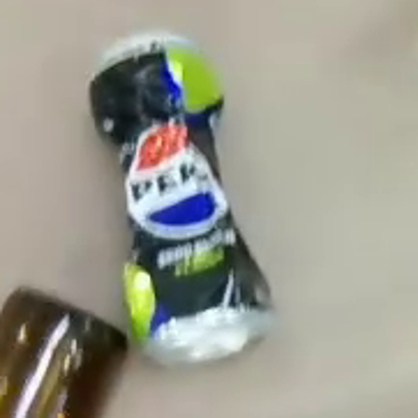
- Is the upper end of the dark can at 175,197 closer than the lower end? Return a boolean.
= false
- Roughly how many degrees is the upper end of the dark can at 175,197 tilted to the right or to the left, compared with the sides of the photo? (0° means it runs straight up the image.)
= 9 degrees left
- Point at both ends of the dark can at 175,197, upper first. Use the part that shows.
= 149,33 and 204,361
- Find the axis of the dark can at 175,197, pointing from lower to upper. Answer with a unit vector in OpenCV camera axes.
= (-0.17, -0.92, 0.34)
